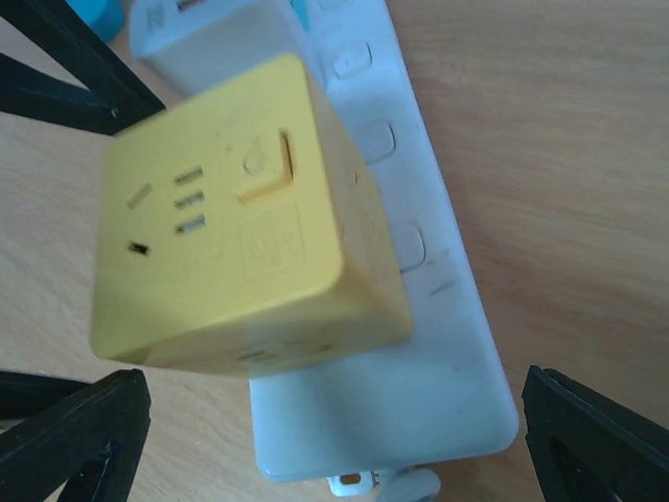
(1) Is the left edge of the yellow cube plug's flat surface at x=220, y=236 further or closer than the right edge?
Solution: Further.
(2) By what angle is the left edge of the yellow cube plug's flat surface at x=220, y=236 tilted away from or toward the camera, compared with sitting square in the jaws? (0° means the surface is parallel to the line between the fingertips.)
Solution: 21 deg away.
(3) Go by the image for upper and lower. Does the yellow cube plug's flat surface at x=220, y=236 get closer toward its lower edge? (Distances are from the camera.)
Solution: Yes.
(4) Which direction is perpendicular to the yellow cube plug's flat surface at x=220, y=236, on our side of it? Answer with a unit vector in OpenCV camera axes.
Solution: [-0.37, -0.30, -0.88]
